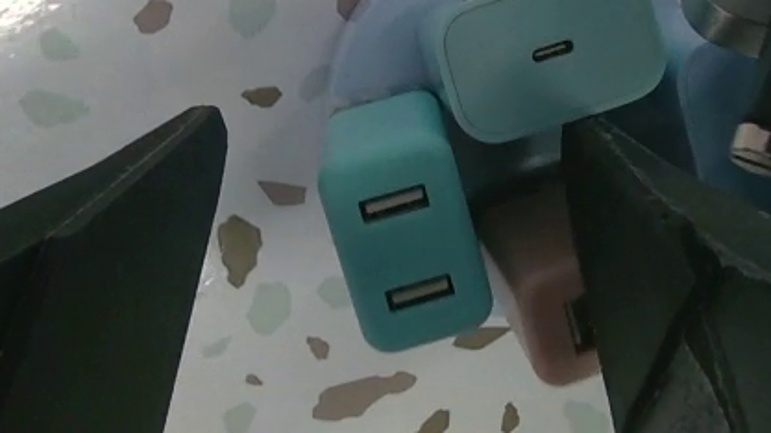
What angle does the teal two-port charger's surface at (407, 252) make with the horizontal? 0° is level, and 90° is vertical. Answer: 8°
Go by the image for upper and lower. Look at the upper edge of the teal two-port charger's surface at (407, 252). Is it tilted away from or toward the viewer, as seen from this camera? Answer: toward
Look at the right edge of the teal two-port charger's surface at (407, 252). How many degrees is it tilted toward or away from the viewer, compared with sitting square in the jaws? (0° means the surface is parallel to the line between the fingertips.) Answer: away by 5°
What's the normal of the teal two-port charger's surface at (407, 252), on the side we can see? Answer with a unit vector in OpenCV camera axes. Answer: x=0.05, y=0.39, z=-0.92
